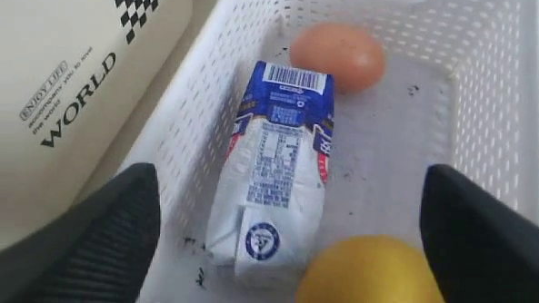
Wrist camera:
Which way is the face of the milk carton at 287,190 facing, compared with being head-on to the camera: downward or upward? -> up
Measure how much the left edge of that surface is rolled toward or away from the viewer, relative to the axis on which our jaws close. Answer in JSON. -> {"direction": "toward", "degrees": 7}
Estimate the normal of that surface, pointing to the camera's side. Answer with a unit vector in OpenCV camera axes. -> [0.11, -0.38, -0.92]
